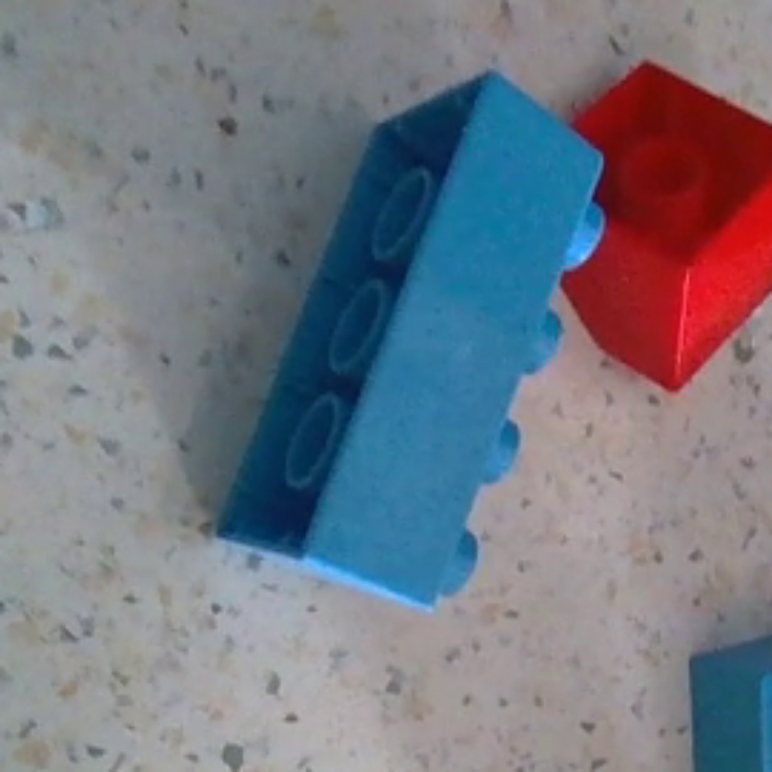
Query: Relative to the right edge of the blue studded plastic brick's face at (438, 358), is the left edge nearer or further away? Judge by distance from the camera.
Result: nearer
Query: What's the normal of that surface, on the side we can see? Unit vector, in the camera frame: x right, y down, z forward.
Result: x=0.44, y=-0.03, z=-0.90
